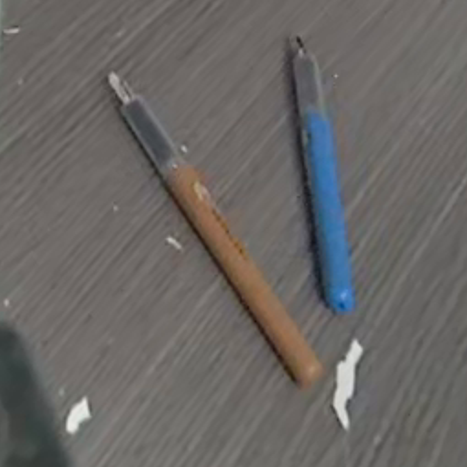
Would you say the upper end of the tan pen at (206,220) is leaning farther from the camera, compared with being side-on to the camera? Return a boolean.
true
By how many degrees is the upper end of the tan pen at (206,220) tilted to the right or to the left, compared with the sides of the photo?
to the left by 33 degrees
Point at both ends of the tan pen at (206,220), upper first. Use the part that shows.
(110,74) and (314,382)
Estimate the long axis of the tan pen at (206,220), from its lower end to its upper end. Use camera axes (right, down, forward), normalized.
(-0.56, -0.80, 0.22)
